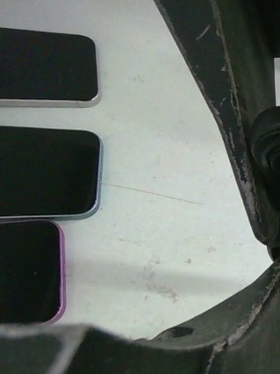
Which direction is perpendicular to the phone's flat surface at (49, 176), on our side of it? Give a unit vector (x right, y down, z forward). [-0.12, -0.46, -0.88]
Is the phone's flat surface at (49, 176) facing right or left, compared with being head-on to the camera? left
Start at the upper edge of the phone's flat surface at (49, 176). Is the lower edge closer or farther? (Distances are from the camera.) closer
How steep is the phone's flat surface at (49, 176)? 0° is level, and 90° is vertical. 2 degrees
